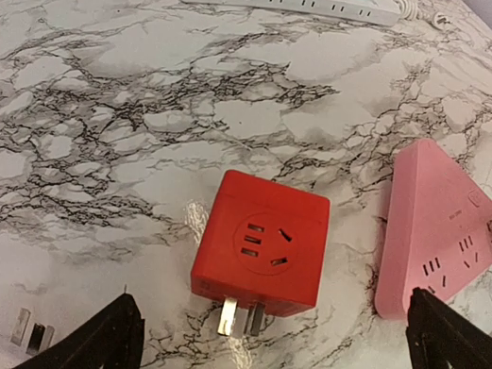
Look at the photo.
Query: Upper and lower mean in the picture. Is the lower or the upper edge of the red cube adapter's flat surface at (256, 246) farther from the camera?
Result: Upper
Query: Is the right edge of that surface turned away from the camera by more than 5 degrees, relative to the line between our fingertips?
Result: Yep
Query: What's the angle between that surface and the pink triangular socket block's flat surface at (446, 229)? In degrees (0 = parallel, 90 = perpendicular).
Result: 10 degrees
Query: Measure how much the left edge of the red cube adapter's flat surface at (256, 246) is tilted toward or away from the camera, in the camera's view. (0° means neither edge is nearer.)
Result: 11 degrees toward
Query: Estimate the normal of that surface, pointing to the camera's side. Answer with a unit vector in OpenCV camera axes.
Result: x=0.16, y=-0.46, z=-0.87
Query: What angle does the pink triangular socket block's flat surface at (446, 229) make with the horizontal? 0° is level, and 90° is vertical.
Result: 10 degrees
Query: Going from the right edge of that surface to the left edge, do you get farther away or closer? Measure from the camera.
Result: Closer
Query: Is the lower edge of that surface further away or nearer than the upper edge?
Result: Nearer
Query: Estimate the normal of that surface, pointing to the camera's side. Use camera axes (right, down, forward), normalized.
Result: x=0.21, y=-0.31, z=-0.93
